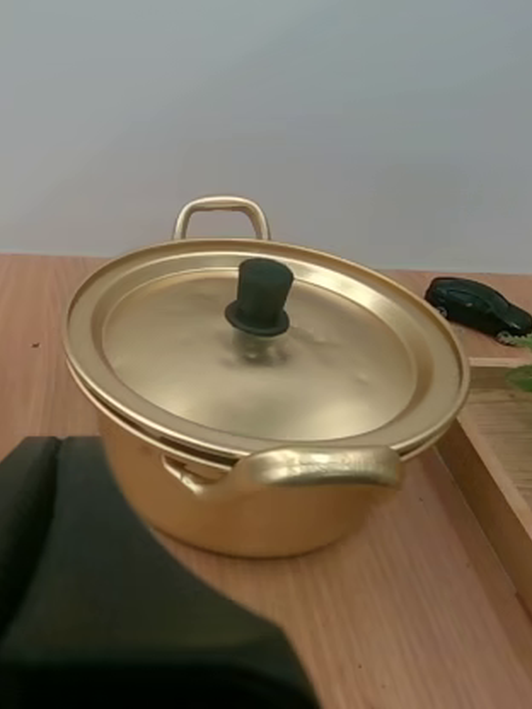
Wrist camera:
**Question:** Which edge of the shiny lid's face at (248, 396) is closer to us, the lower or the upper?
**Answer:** Lower

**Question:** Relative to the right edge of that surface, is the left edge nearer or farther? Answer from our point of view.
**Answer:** Nearer

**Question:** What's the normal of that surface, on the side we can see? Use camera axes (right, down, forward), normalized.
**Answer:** [0.13, -0.81, -0.56]

